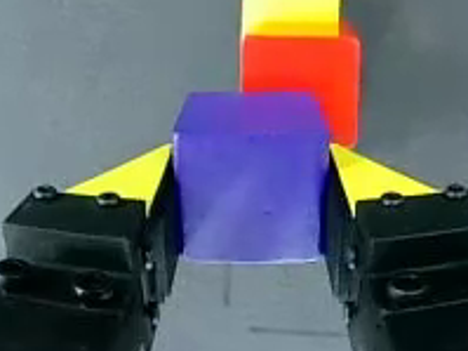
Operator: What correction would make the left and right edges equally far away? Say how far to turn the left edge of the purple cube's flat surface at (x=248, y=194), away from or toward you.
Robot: turn it 1° toward me
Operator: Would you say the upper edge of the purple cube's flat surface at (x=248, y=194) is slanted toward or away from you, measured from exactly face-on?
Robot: toward
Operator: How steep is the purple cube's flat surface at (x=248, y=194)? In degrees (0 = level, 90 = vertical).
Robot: 9°
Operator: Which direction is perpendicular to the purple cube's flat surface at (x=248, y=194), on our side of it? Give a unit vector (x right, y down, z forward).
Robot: x=-0.04, y=0.48, z=-0.88
